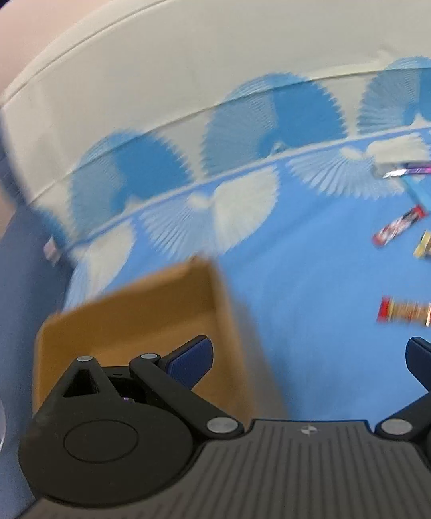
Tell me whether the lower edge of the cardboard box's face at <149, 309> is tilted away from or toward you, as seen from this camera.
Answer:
away
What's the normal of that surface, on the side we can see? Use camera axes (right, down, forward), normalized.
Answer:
[0.10, 0.74, -0.66]
